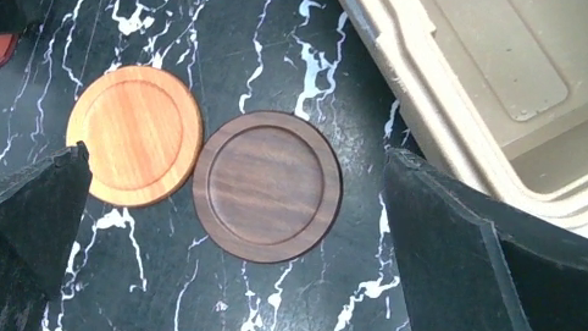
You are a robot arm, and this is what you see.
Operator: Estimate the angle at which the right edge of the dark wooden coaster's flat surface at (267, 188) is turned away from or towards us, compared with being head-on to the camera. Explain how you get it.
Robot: Normal (right, down, forward): (-0.12, -0.08, -0.99)
Result: towards us by 10 degrees
